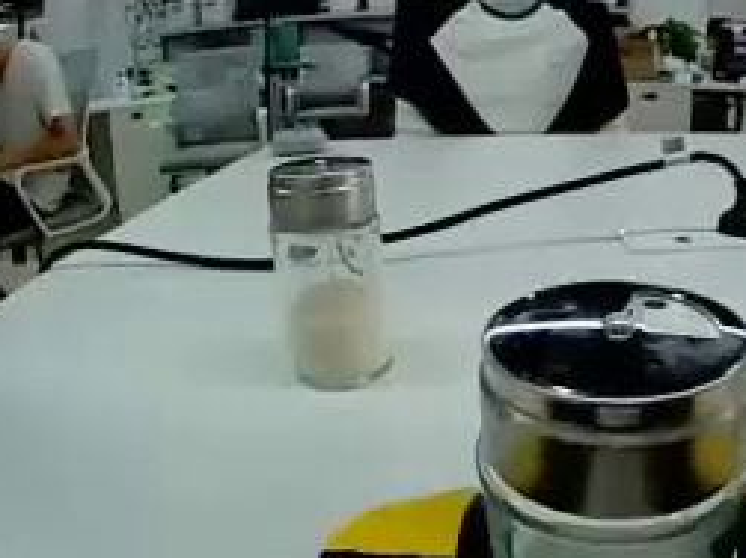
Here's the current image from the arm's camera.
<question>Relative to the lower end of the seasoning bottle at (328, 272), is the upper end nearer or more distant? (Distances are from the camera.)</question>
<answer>Nearer</answer>
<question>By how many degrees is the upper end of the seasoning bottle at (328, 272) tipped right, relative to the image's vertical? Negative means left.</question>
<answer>-4</answer>
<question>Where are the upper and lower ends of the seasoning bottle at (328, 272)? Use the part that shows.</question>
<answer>(323, 157) and (339, 386)</answer>
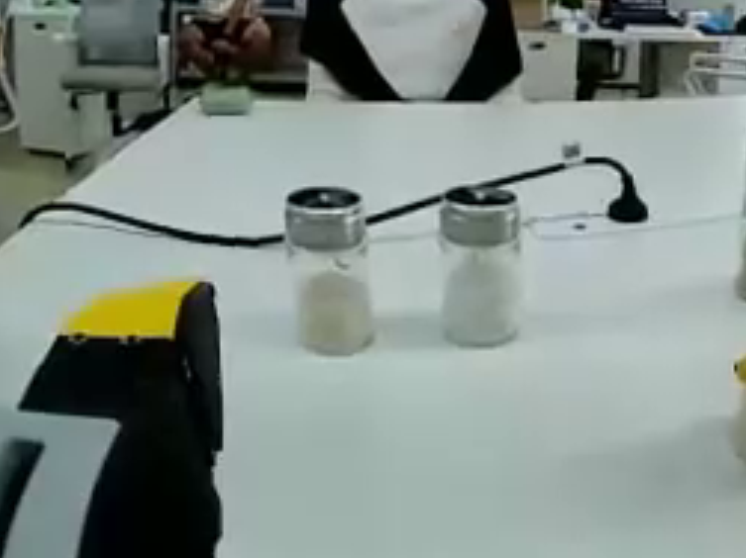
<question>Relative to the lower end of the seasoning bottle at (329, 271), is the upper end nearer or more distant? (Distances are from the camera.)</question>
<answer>Nearer</answer>
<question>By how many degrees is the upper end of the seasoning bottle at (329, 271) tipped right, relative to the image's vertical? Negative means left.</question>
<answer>-6</answer>
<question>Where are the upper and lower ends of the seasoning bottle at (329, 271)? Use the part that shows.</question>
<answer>(322, 188) and (340, 353)</answer>
